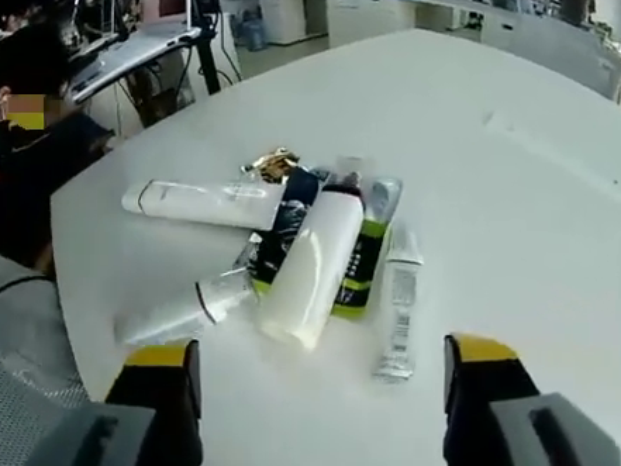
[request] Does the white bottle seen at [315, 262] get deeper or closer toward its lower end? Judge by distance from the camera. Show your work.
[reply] Ends: lower [285, 342]; upper [345, 182]
Axis, upper to lower (right, down, forward): [-0.32, 0.78, -0.54]
Result: Closer.
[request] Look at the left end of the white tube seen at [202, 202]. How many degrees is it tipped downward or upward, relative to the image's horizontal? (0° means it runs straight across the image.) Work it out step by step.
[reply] Ends: left [123, 197]; right [282, 207]
Result: Up by 4°.
